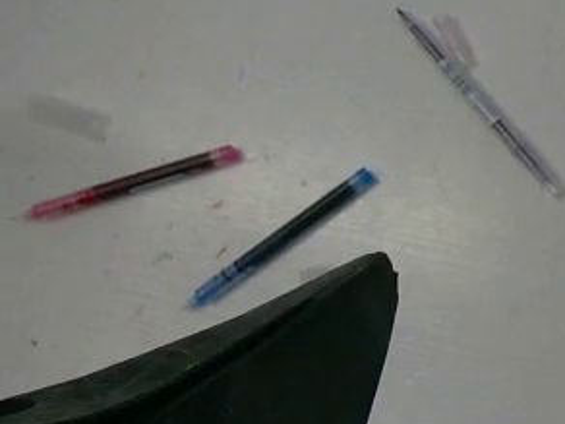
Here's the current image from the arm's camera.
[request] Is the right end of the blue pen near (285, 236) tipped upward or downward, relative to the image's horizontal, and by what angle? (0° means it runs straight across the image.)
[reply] 36 degrees upward
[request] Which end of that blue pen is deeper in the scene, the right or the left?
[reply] the left end
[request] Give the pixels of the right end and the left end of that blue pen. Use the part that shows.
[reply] (372, 172) and (190, 306)
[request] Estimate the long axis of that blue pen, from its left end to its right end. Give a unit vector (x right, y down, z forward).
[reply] x=0.77, y=-0.60, z=-0.21
